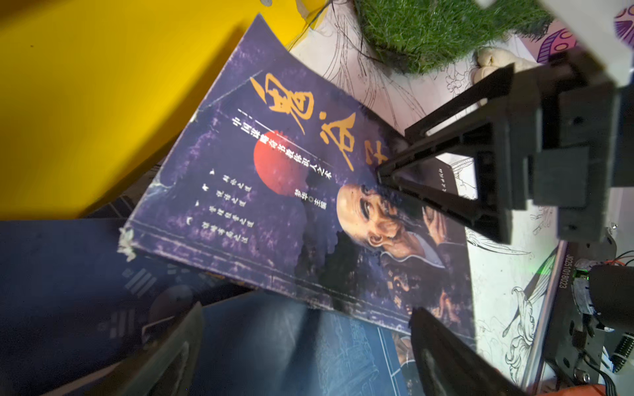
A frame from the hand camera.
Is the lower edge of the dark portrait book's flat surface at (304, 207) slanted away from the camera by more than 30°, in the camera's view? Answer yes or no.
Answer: No
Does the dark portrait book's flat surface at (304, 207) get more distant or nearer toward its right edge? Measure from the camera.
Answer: More distant
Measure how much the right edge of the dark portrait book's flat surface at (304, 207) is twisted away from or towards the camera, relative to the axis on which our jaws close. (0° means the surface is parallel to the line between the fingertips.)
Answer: 28° away from the camera
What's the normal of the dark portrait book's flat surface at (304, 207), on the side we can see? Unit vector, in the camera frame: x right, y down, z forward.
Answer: (0.50, -0.29, -0.82)
